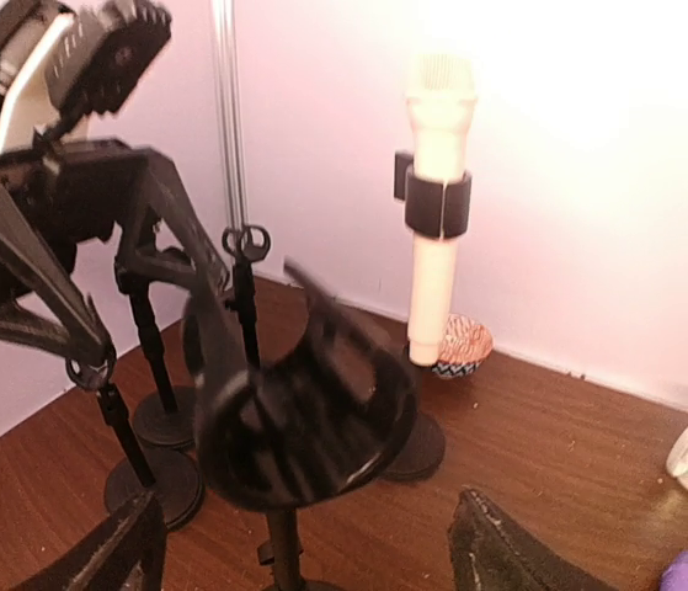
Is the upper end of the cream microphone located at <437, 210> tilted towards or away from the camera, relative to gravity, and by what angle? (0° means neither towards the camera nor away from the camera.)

1° towards

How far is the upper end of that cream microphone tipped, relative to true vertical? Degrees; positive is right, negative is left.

-3

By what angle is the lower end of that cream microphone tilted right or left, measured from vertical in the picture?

2° left

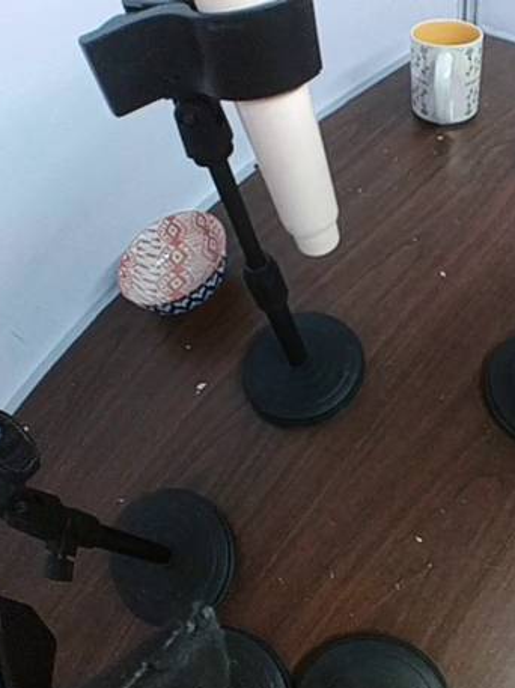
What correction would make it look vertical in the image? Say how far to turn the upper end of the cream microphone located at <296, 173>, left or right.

turn it 18° right

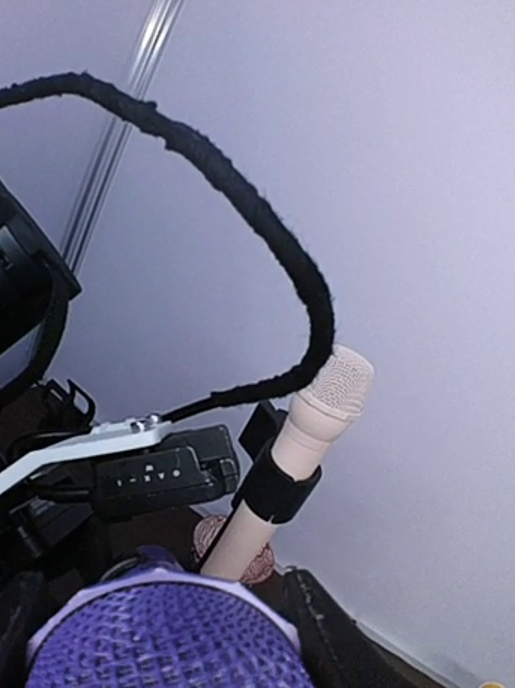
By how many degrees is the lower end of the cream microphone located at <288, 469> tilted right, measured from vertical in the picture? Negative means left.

-32

